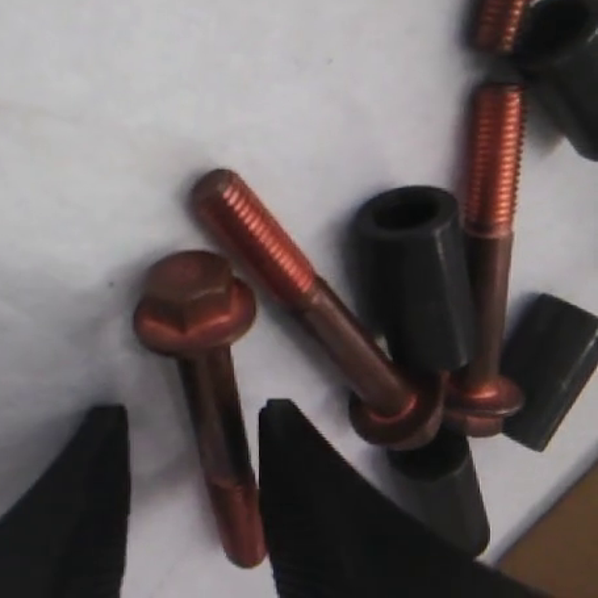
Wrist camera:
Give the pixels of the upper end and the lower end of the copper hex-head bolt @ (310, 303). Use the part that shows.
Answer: (206, 174) and (424, 444)
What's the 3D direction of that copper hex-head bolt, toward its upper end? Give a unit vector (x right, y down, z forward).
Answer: (-0.49, -0.61, -0.63)
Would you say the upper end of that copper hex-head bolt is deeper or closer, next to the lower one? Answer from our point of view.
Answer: closer
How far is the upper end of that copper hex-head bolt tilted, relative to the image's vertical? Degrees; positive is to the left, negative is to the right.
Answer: 39
